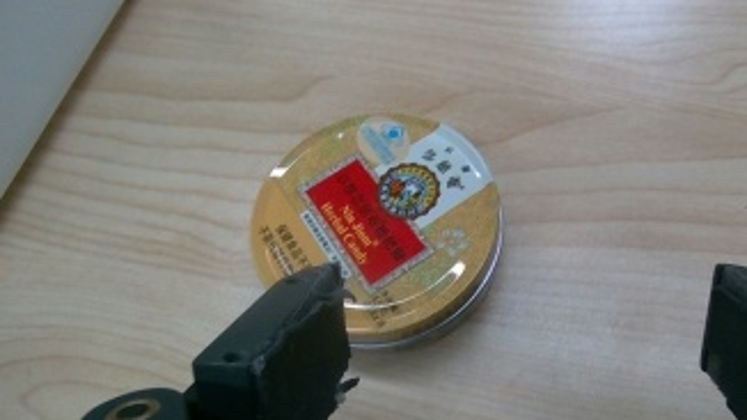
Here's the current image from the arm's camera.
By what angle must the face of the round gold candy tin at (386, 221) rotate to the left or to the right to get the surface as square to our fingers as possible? turn it 4 deg to the right
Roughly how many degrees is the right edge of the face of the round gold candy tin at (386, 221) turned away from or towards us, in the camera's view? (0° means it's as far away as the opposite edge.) 14 deg towards us
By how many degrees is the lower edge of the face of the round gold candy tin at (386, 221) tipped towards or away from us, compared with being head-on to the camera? 28 deg towards us
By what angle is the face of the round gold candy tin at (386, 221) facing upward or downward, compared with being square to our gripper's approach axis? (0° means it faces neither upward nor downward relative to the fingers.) 40 deg upward
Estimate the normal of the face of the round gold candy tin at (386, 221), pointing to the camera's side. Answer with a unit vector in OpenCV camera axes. (-0.23, -0.48, -0.85)
